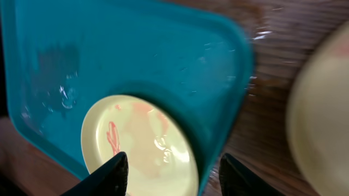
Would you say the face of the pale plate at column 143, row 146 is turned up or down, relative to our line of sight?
Down

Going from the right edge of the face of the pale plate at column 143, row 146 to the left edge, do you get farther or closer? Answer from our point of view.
Farther

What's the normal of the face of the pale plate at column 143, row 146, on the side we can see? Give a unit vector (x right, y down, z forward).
(-0.42, 0.22, -0.88)

